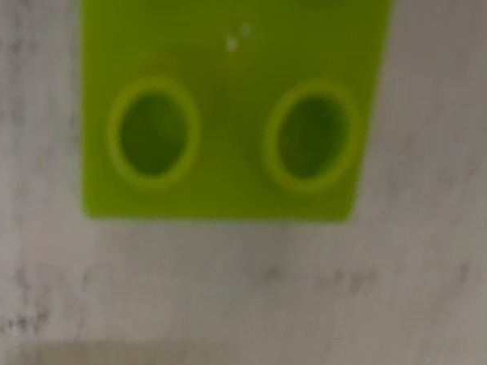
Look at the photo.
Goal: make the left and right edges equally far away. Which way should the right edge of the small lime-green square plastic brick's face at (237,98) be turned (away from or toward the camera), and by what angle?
turn it toward the camera by 12°
